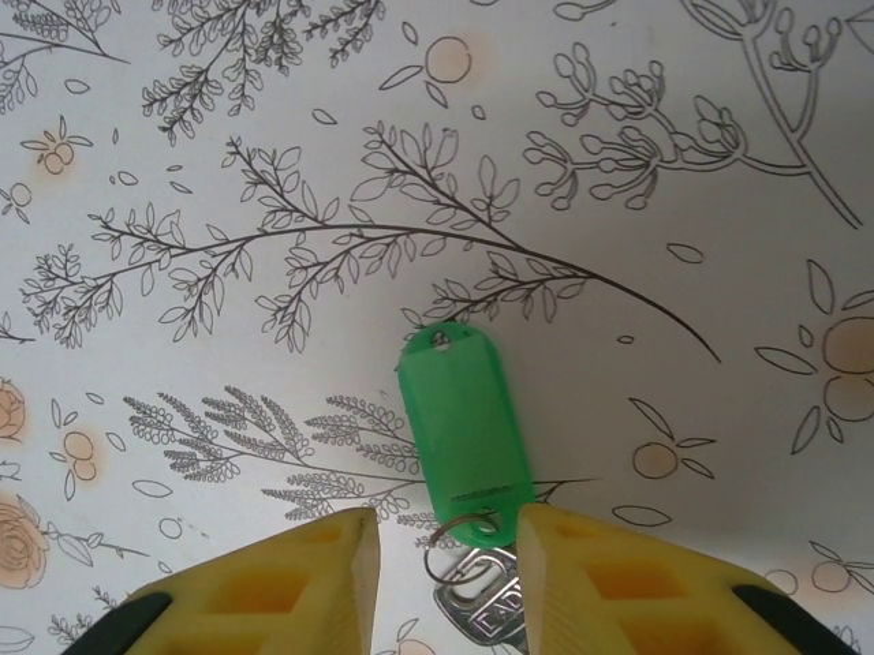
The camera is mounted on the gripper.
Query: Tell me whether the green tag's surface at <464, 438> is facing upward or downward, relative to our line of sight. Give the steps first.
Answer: Normal (right, down, forward): (-0.20, 0.12, -0.97)
Result: Downward
